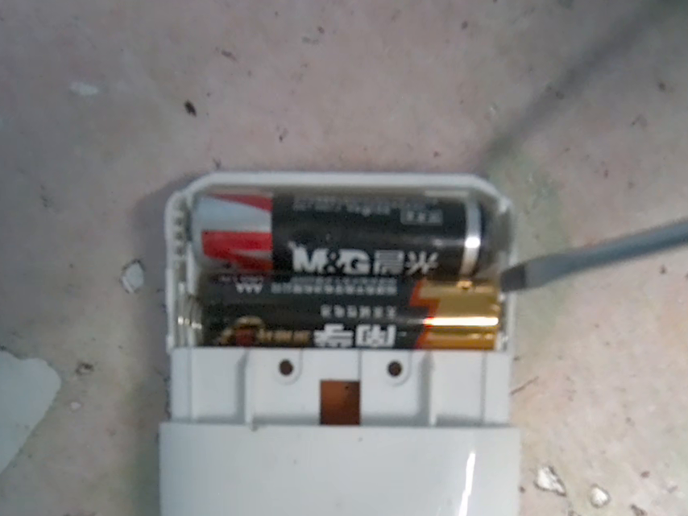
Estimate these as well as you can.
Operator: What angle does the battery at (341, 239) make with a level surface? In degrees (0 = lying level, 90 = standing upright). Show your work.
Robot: Ends: right (492, 247); left (191, 231)
Axis, left to right (right, down, forward): [1.00, 0.05, 0.04]
Up: [0.06, -0.25, -0.97]
Result: 0°.
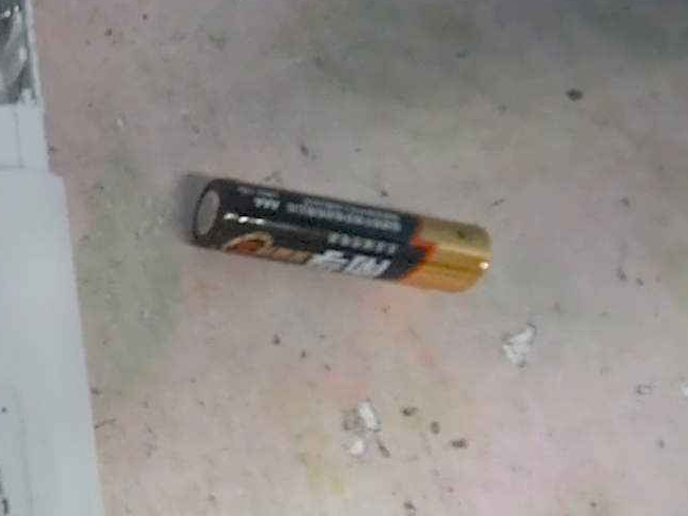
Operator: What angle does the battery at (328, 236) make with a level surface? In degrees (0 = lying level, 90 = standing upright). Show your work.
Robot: Ends: left (193, 209); right (487, 268)
Axis, right to left (right, down, forward): [-0.84, -0.21, -0.49]
Up: [0.56, -0.25, -0.79]
Result: 2°.
